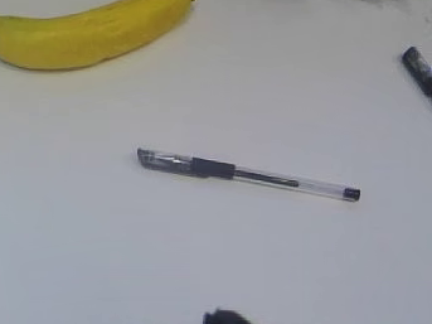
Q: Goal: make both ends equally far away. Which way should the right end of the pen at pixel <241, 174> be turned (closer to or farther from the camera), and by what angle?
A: Turn it 13° closer to the camera
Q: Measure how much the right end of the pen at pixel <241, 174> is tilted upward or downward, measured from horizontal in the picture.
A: 10° down
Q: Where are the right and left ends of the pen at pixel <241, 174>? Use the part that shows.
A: <360, 194> and <136, 157>
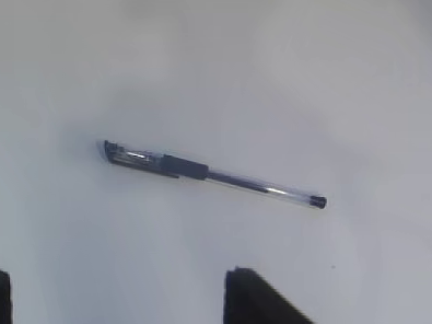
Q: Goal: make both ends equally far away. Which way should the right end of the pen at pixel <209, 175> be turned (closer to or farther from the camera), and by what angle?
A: Turn it 22° closer to the camera
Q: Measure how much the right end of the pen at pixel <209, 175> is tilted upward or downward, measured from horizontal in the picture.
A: 13° down
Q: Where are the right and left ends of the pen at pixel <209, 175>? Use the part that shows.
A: <327, 202> and <102, 150>
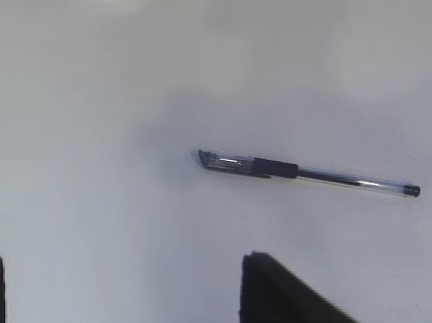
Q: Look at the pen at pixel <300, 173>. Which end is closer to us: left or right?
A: Left
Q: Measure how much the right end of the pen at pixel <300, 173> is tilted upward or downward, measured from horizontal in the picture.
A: 8° down
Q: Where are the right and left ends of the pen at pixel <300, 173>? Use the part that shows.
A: <420, 190> and <197, 158>
